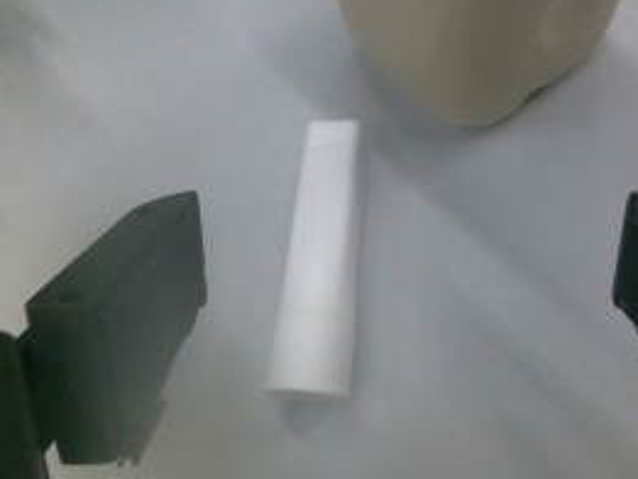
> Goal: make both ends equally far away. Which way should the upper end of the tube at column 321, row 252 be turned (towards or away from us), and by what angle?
turn it towards us by 22°
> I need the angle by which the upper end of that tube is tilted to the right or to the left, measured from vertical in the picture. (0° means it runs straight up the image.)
to the right by 7°
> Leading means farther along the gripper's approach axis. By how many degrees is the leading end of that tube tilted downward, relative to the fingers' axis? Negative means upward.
-43
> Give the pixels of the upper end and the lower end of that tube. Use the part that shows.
column 338, row 118 and column 304, row 395
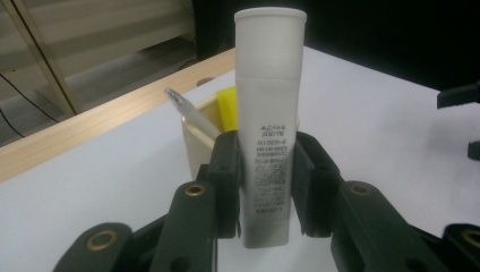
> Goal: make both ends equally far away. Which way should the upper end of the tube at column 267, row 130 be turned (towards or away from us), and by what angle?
turn it away from us by 17°
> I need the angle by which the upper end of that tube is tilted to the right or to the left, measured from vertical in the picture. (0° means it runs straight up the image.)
to the right by 2°
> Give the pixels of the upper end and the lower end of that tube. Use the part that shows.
column 271, row 8 and column 263, row 248
